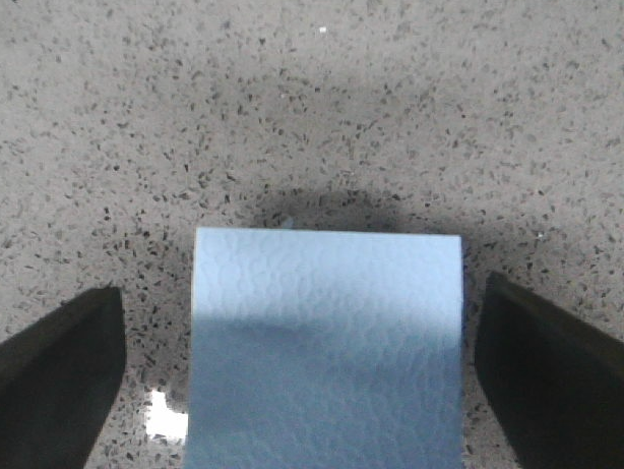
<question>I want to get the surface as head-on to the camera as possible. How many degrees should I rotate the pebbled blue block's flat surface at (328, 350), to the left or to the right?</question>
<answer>Turn it to the left by 2°.</answer>
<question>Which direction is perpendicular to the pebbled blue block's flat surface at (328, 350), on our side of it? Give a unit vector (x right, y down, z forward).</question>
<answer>x=0.01, y=-0.10, z=-0.99</answer>
